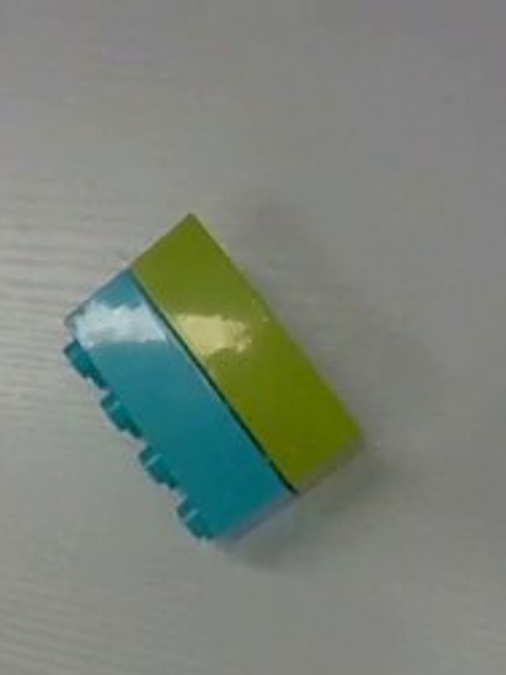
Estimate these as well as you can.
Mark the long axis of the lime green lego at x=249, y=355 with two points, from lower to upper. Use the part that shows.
x=334, y=468 and x=161, y=238
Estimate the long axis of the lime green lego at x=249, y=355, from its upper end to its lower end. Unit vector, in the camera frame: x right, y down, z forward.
x=0.59, y=0.77, z=-0.24
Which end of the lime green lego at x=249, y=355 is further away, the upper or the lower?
the upper end
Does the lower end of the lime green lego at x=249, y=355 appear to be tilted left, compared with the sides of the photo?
nope
